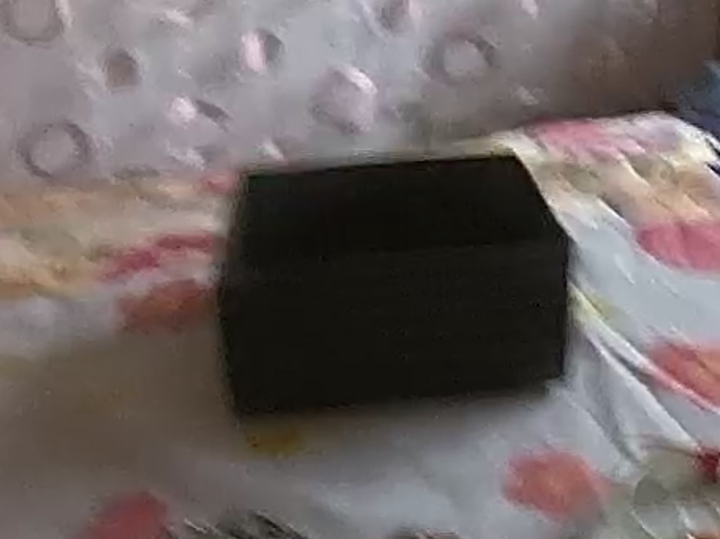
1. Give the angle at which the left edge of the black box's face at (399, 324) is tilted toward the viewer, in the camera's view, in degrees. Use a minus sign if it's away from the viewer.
6
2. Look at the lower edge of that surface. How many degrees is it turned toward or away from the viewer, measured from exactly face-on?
26° away from the viewer
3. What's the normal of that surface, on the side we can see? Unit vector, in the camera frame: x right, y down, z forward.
(0.05, 0.39, -0.92)
